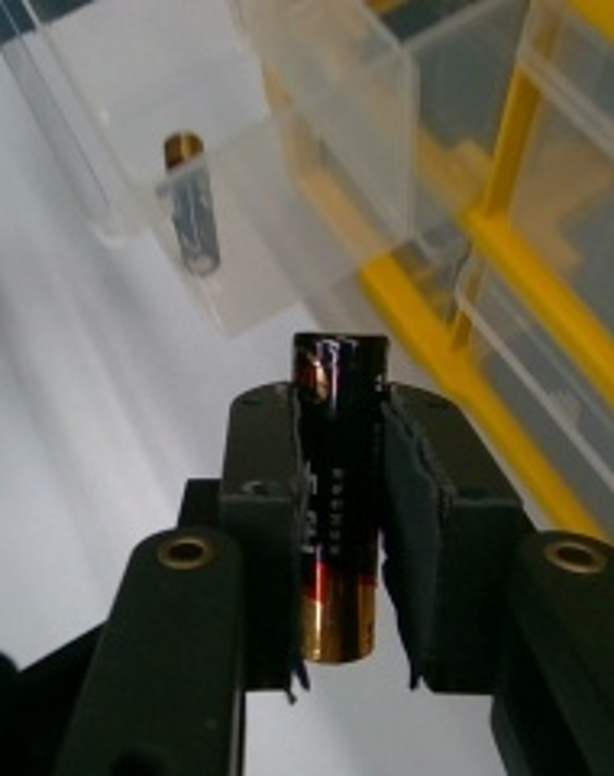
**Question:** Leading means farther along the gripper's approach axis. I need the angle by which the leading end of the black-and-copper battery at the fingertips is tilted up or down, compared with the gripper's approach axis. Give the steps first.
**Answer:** Ends: upper (344, 334); lower (341, 660)
Axis, lower to upper (right, down, forward): x=0.01, y=-1.00, z=0.06
Fingers: x=-0.06, y=-0.31, z=0.95
Result: Up by 69°

